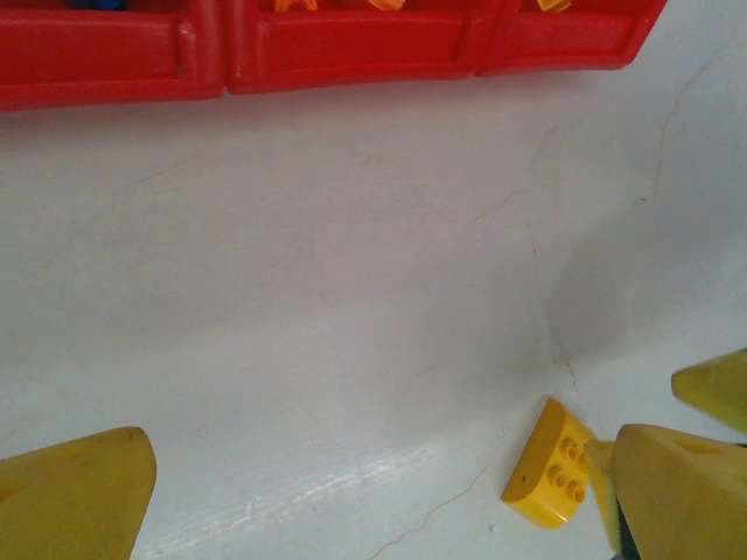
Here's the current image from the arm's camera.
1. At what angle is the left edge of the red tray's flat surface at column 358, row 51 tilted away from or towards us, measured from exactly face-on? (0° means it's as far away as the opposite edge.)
31 deg towards us
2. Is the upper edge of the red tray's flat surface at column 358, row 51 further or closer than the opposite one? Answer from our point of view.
closer
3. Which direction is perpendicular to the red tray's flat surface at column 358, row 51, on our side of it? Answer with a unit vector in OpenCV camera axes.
[0.53, 0.55, -0.65]
